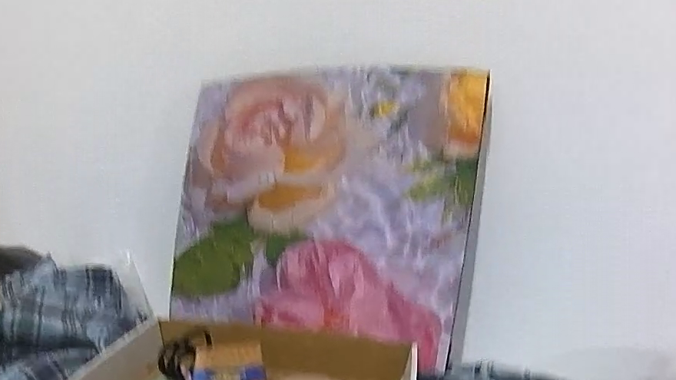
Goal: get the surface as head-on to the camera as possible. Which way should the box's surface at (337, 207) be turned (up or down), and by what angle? Turn it 12° down
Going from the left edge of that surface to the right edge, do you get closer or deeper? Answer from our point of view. Closer
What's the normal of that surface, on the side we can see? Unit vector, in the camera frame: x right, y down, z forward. (-0.36, -0.22, -0.91)
